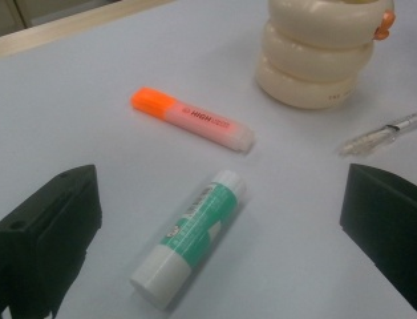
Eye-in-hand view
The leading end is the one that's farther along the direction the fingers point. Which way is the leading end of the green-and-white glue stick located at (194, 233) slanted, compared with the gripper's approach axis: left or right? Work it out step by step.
Ends: upper (237, 175); lower (146, 298)
Axis, lower to upper (right, down, forward): x=0.54, y=-0.63, z=0.56
Fingers: x=-0.05, y=-0.30, z=0.95
Result: right
